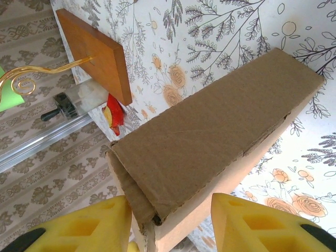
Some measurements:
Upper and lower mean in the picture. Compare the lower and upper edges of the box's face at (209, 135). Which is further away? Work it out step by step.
Normal (right, down, forward): (0.07, -0.59, -0.81)
Result: Upper
